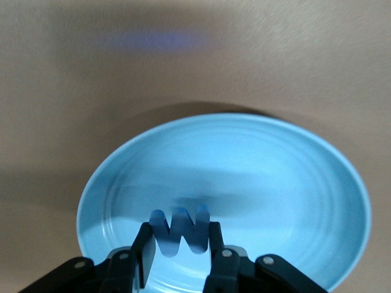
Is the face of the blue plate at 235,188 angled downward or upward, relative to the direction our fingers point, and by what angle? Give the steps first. Normal (right, down, forward): x=-0.02, y=0.45, z=-0.89
Fingers: x=0.00, y=-0.11, z=0.99
Result: Down by 20 degrees.
